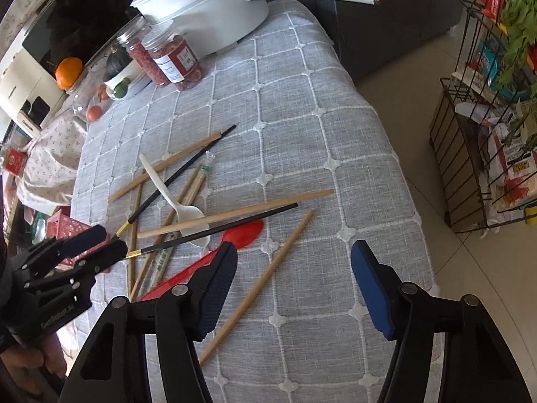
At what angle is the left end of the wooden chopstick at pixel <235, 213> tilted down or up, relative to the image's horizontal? 13 degrees down
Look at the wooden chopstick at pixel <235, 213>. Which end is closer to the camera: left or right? The right end
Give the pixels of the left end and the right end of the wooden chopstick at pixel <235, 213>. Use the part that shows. <137, 235> and <333, 189>
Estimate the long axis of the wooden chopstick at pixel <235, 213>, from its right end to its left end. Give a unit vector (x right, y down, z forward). x=-0.95, y=0.23, z=0.19
